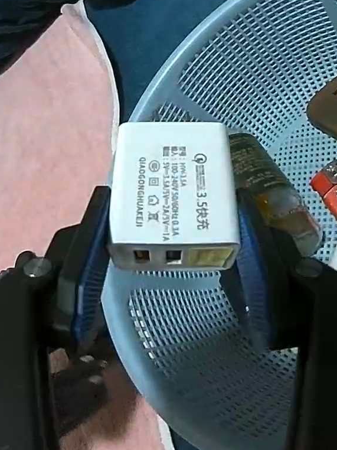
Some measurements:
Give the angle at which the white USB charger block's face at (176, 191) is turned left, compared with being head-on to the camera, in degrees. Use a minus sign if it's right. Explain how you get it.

Normal (right, down, forward): (-0.01, -0.33, -0.94)
Result: 0

